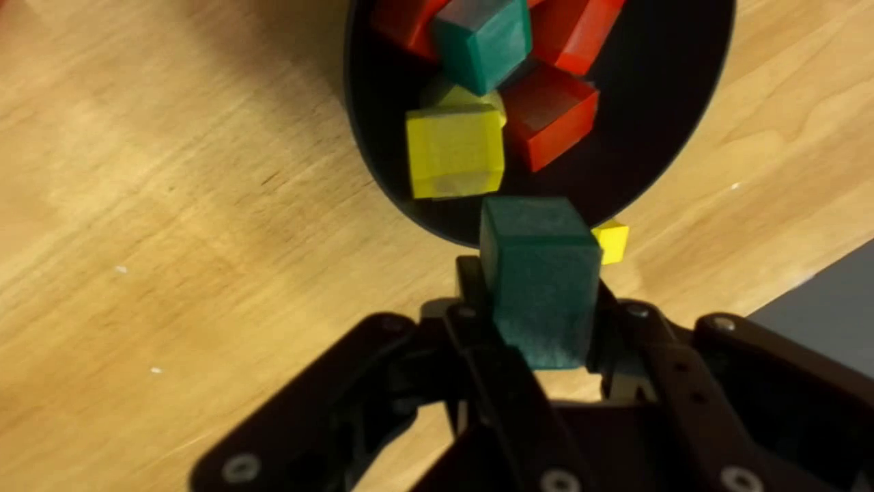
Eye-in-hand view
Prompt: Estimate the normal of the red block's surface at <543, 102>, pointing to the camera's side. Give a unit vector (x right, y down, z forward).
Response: (-0.33, -0.42, -0.85)

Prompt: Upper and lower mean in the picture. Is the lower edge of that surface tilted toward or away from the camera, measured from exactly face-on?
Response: Toward.

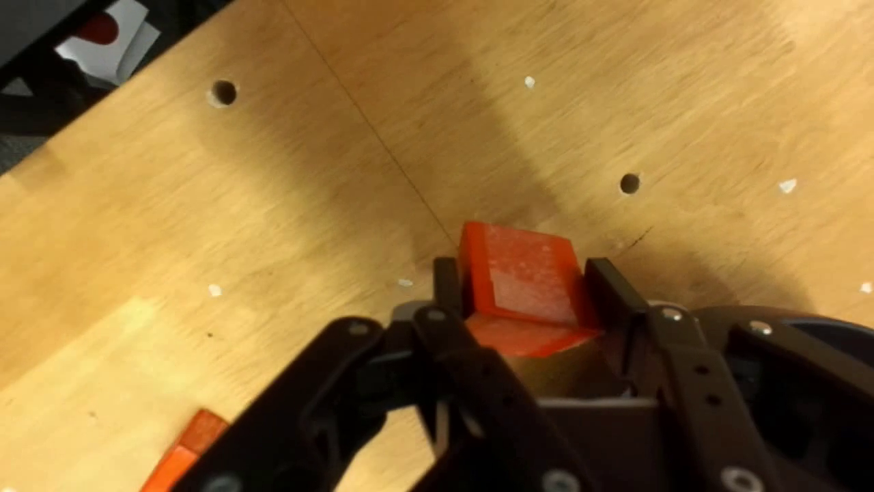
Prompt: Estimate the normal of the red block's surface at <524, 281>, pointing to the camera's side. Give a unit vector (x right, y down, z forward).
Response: (0.19, -0.73, -0.66)

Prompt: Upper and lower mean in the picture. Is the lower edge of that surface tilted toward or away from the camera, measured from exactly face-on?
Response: Toward.

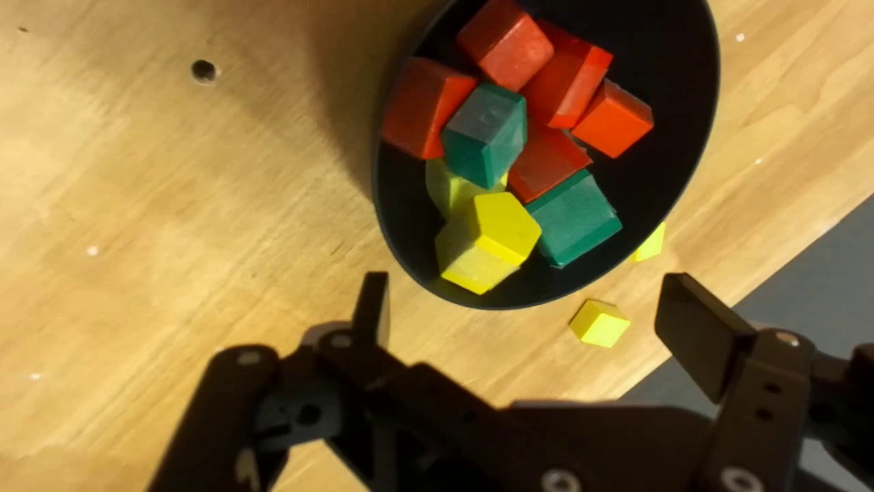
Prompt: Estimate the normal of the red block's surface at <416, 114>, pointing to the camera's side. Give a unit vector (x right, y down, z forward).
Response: (-0.45, 0.15, -0.88)

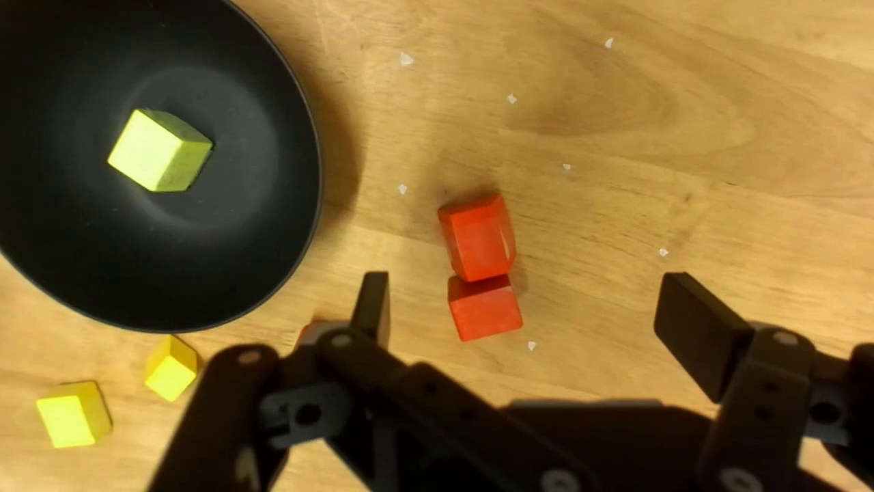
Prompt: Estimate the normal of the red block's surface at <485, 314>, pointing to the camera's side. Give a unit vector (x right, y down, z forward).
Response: (-0.01, 0.28, -0.96)

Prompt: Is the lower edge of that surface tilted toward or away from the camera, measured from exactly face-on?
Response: Away.

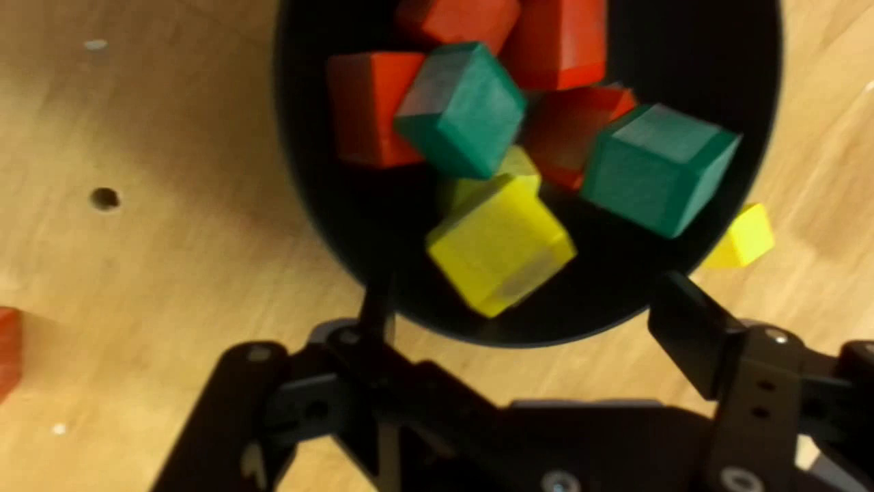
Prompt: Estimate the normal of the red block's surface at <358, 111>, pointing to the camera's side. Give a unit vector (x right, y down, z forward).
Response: (-0.73, 0.26, -0.63)

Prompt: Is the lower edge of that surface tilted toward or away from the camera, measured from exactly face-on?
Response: Away.

